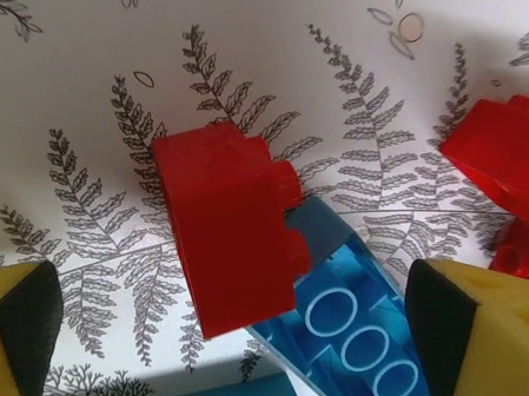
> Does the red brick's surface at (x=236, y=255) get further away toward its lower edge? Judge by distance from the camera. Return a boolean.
true
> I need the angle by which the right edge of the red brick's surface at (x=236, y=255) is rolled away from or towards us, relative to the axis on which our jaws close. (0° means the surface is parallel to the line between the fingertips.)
away by 13°
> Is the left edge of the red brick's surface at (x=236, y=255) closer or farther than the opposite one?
closer
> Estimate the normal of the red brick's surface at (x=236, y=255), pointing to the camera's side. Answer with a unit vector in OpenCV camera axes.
x=0.29, y=0.40, z=-0.87
